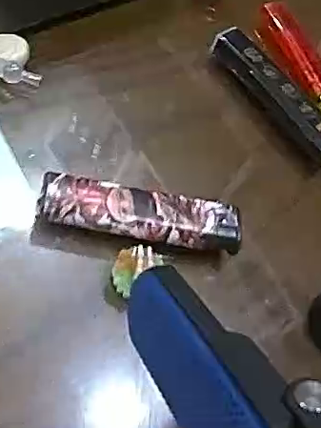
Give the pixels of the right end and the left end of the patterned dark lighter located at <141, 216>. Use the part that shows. <242, 234> and <38, 196>
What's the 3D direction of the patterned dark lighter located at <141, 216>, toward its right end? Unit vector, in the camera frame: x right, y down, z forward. [0.94, 0.18, 0.29]
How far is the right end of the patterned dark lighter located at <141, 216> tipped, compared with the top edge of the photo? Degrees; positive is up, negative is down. -11
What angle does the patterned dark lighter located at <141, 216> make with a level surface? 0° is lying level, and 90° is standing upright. 0°
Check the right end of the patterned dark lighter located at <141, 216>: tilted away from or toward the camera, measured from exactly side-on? Away
